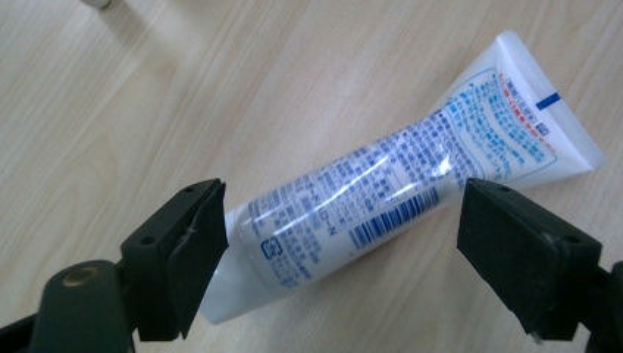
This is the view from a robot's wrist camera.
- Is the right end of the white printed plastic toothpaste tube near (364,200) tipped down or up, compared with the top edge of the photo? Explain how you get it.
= Ends: right (555,89); left (195,297)
Result: Up.
